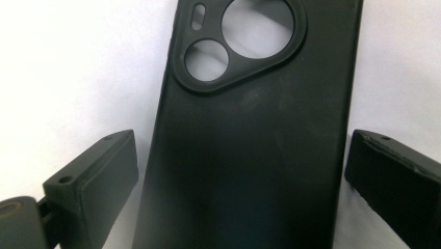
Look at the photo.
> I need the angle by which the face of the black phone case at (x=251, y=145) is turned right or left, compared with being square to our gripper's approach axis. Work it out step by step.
Normal (right, down, forward): x=-0.07, y=-0.02, z=-1.00
Fingers: x=-0.01, y=-0.31, z=0.95
Result: Left by 4°.
